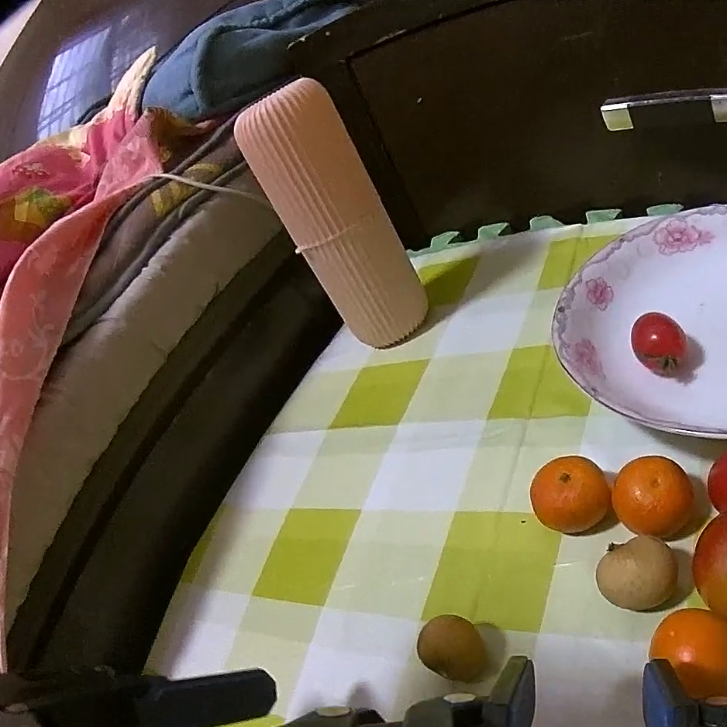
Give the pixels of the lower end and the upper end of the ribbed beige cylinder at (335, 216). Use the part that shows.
(403, 341) and (271, 93)

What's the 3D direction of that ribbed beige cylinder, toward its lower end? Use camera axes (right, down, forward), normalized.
x=0.48, y=0.72, z=0.51

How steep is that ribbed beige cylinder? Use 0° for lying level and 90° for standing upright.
87°

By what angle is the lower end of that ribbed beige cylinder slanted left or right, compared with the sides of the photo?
right by 28°

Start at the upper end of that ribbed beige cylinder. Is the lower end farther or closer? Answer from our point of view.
farther

